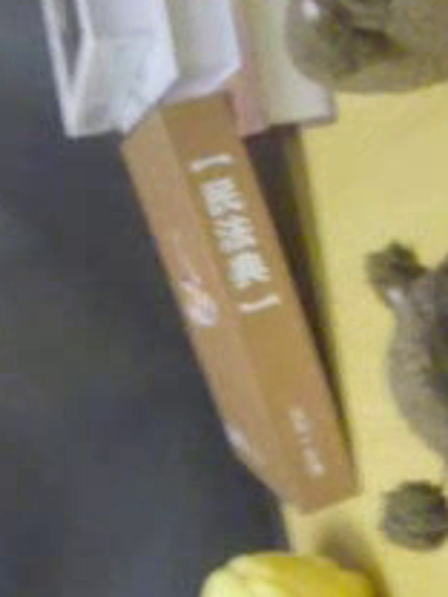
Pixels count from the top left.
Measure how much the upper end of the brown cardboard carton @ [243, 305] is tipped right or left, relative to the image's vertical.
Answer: 20° left
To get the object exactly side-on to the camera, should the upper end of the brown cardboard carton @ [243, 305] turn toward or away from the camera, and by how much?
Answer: Turn it 7° away from the camera
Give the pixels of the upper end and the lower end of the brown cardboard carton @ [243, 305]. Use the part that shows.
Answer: [170, 104] and [313, 508]
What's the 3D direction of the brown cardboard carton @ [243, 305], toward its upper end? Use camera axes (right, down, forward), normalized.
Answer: x=-0.29, y=-0.95, z=-0.11
